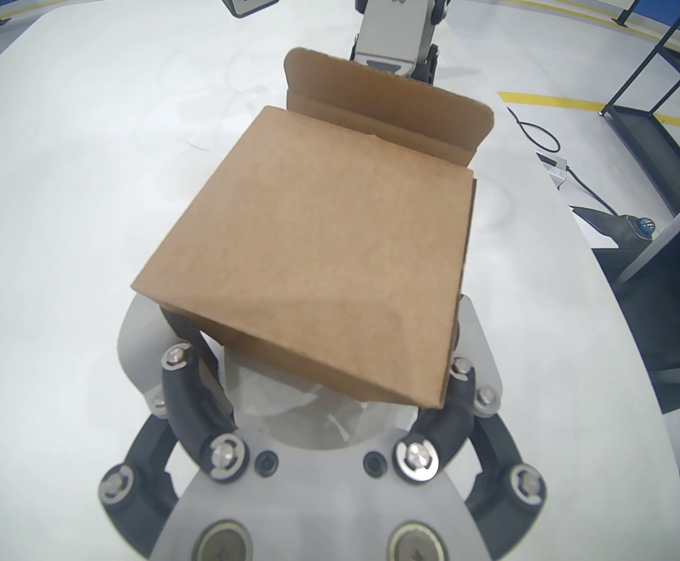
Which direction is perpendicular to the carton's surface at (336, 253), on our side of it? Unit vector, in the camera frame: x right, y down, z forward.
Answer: x=0.12, y=-0.39, z=-0.91
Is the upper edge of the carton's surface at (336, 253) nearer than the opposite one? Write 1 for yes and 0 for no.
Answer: 0
